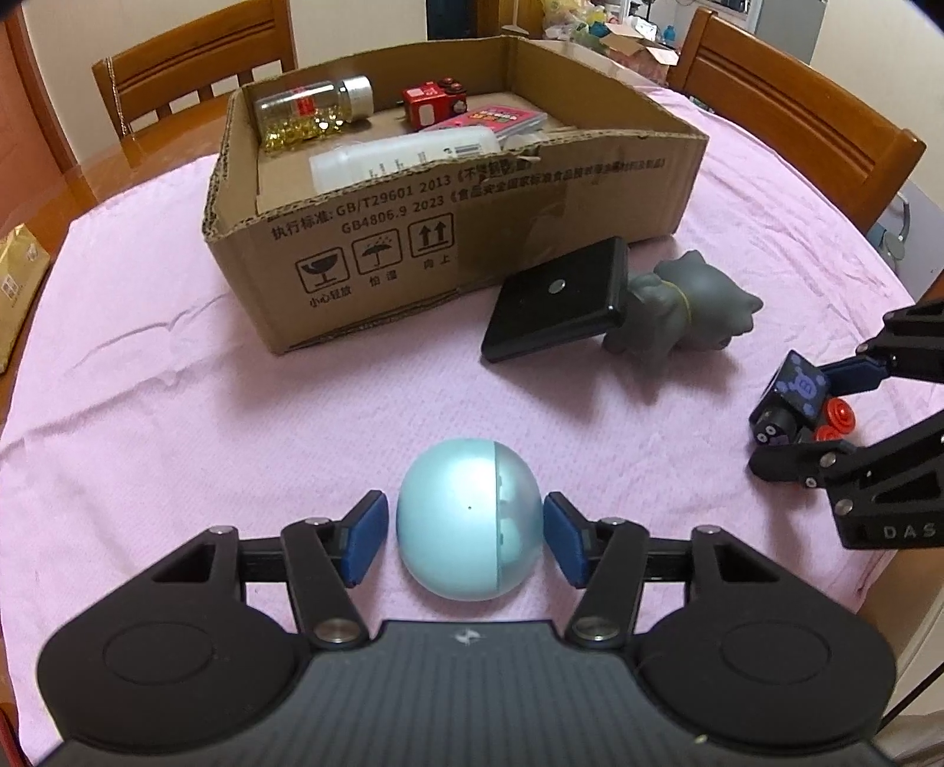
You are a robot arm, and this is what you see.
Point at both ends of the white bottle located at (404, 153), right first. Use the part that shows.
(498, 137) and (312, 176)
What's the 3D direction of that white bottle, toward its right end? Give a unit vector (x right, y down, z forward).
x=0.91, y=-0.33, z=0.25
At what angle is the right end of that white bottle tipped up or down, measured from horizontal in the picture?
12° up
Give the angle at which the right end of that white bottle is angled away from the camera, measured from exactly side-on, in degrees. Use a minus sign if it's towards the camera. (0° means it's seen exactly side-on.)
15
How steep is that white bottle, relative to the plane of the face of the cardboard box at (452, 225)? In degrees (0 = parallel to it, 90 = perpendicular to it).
1°
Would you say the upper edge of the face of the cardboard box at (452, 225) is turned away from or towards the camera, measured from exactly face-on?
towards
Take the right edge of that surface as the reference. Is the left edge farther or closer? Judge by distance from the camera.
closer
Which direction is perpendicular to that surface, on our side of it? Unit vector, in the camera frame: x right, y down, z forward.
x=0.40, y=0.78, z=-0.49
